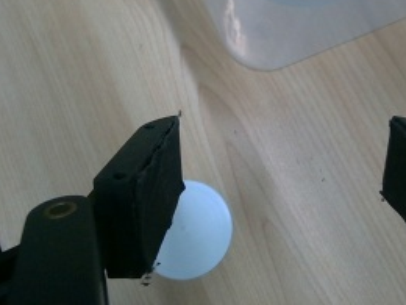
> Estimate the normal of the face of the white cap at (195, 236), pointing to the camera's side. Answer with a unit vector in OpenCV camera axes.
[-0.03, -0.05, -1.00]
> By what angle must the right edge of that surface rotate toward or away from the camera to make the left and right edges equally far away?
turn it 3 degrees away from the camera
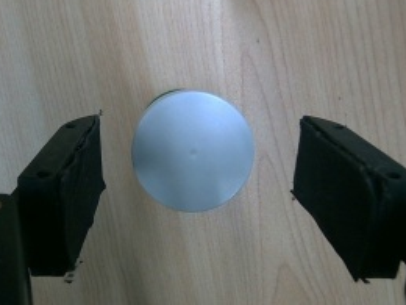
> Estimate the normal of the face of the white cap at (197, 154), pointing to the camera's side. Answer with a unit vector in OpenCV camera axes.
[0.11, 0.24, -0.96]
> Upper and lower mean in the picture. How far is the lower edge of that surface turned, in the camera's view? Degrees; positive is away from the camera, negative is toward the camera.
14
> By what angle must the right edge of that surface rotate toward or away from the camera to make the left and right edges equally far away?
turn it 6 degrees toward the camera
